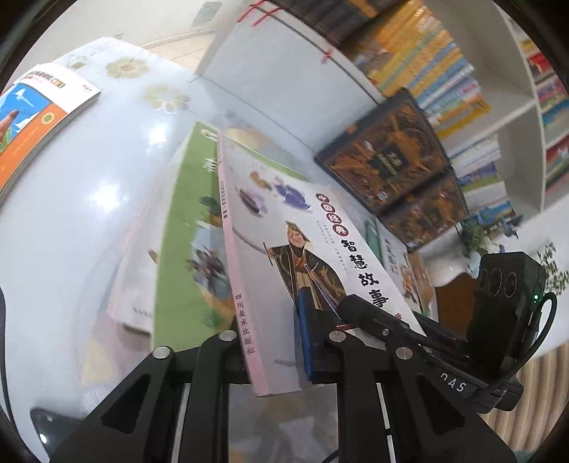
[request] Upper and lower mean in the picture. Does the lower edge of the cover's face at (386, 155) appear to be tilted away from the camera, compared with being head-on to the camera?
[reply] yes
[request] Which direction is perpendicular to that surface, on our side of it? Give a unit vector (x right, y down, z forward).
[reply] (-0.10, 0.75, -0.65)
